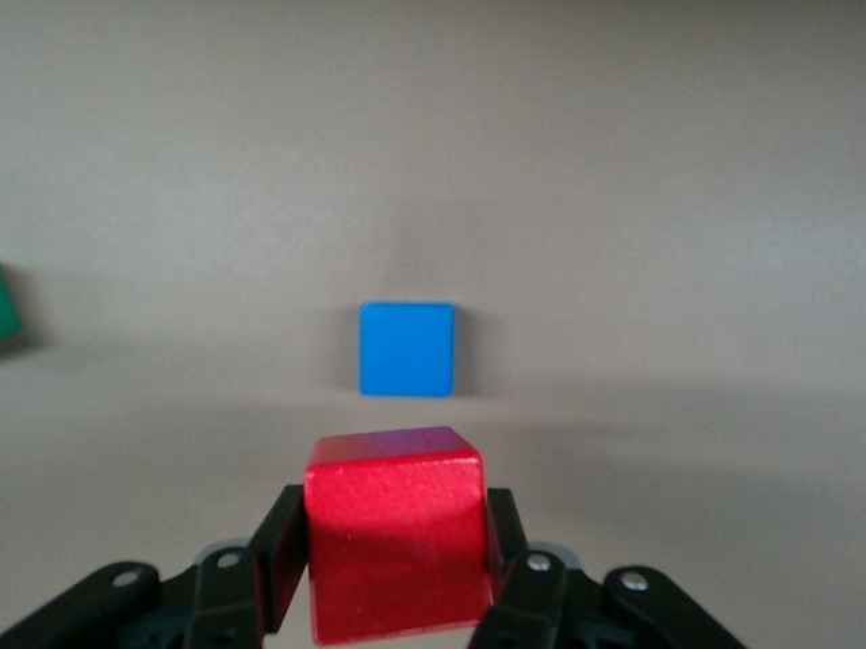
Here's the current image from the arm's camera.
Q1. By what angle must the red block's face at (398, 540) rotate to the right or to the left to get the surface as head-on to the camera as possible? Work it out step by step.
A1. Normal (right, down, forward): (0.13, -0.06, -0.99)
Result: turn it 4 degrees to the left

